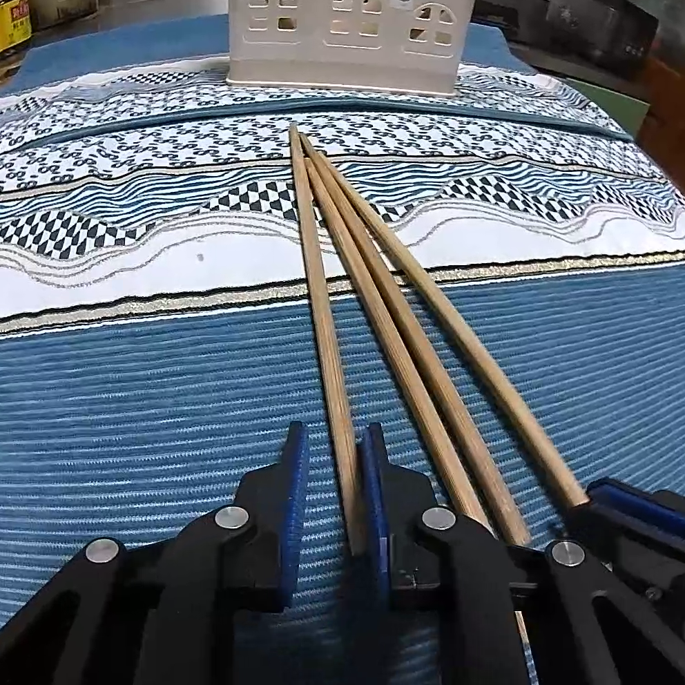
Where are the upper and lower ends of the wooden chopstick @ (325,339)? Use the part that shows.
(292,123) and (361,554)

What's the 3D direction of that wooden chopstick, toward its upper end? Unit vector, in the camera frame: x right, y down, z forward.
[-0.15, -0.82, 0.55]

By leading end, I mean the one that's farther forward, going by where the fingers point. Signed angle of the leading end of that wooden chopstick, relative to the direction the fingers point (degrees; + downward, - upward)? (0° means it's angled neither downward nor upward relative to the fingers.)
-39

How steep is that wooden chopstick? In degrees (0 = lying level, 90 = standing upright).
0°

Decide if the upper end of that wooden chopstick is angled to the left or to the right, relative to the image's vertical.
left

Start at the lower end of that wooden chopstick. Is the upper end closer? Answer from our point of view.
nope

